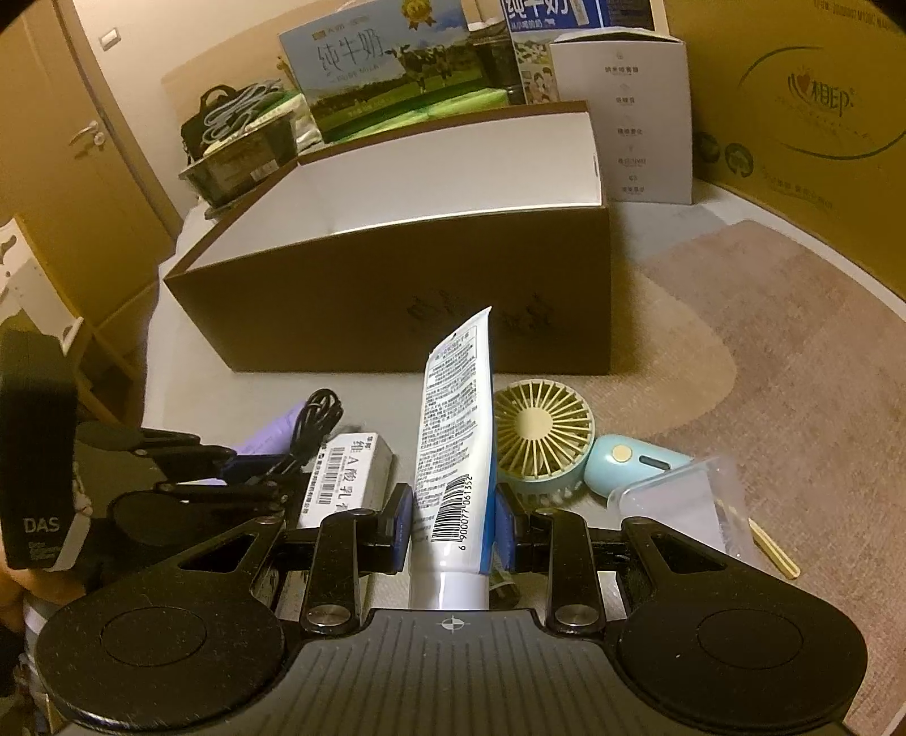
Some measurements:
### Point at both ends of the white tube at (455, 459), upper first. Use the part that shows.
(462, 306) and (447, 611)

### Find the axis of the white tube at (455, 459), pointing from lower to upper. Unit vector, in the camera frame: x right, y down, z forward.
x=0.04, y=-0.72, z=0.69

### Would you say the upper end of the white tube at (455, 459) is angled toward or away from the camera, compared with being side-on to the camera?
away

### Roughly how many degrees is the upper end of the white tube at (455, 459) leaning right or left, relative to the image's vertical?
3 deg right

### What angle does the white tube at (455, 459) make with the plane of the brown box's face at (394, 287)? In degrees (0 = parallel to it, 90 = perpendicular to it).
79 deg

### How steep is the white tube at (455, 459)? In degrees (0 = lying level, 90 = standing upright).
1 deg

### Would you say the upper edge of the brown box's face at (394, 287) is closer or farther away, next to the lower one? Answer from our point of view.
closer

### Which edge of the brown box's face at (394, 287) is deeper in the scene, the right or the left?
left

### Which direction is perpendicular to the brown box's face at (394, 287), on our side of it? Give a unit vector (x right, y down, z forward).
x=-0.22, y=0.75, z=-0.62

